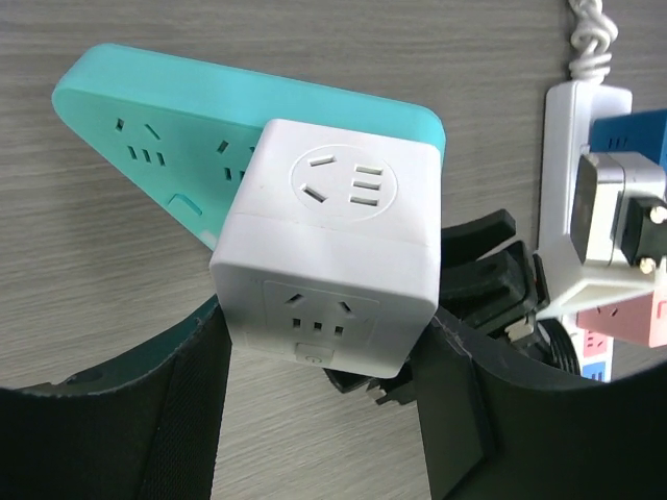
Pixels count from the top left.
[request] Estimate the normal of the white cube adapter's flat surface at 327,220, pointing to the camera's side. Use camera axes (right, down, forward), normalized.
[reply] (0.05, -0.52, -0.85)
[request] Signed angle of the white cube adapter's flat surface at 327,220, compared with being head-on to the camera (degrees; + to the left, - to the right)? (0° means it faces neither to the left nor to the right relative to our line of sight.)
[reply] -3
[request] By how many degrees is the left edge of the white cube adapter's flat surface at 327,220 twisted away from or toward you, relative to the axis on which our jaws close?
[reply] 3 degrees toward me.
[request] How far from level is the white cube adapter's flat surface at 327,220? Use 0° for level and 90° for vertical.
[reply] 41 degrees.
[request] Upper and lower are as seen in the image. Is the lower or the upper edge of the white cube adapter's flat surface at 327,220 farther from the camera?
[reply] The upper edge.
